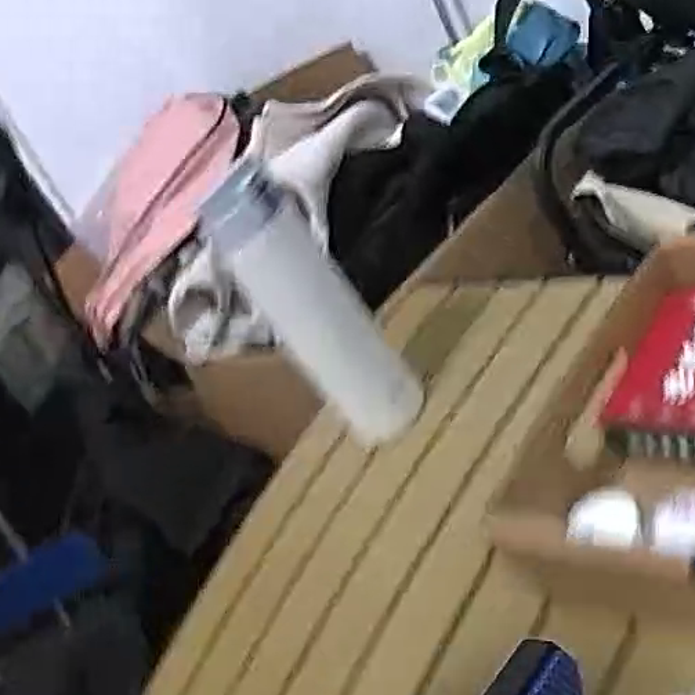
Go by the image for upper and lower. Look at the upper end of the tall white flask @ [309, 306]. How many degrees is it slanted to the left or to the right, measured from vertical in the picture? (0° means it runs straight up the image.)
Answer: to the left by 37 deg
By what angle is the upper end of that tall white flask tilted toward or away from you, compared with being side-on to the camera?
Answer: toward me by 21 deg
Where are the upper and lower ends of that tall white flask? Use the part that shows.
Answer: [218, 180] and [406, 428]
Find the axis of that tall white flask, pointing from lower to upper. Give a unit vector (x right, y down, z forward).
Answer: x=-0.59, y=-0.70, z=-0.41
